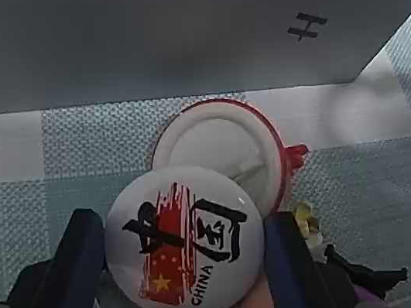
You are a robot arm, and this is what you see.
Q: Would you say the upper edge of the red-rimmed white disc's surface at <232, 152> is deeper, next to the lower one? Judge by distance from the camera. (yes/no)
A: Yes.
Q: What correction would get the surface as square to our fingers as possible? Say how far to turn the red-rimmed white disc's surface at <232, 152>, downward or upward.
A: Turn it 34° down.
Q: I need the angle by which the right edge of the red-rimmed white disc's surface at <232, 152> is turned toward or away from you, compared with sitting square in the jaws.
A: 7° toward.
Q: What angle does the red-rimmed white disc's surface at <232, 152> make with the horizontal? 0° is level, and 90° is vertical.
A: 19°.
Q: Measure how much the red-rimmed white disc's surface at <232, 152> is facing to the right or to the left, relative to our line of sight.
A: 0°.
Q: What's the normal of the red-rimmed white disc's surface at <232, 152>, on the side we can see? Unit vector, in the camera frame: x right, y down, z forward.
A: x=-0.05, y=-0.23, z=-0.97
